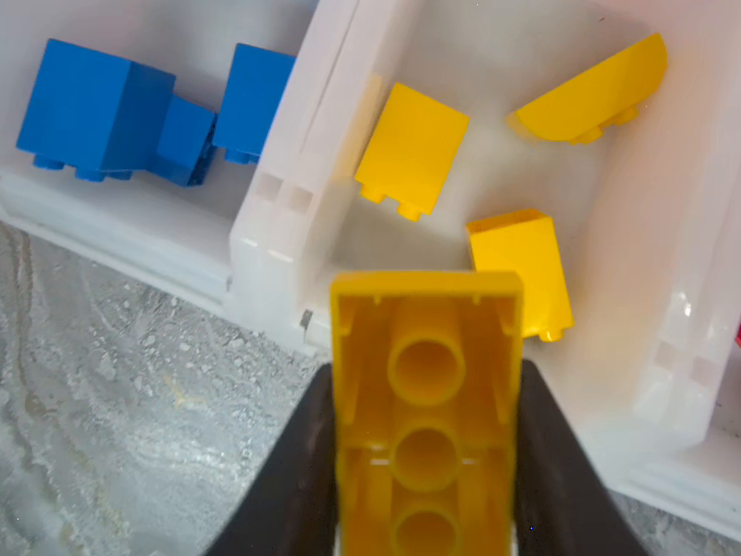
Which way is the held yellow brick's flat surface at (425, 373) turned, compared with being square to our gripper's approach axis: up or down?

up

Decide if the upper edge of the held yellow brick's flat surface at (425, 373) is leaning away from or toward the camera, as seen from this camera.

toward

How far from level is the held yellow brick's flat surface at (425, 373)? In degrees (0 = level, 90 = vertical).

11 degrees

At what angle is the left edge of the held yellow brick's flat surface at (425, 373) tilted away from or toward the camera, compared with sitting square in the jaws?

1 degree toward

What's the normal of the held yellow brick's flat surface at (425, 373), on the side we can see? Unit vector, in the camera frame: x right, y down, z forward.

(-0.10, 0.39, -0.92)

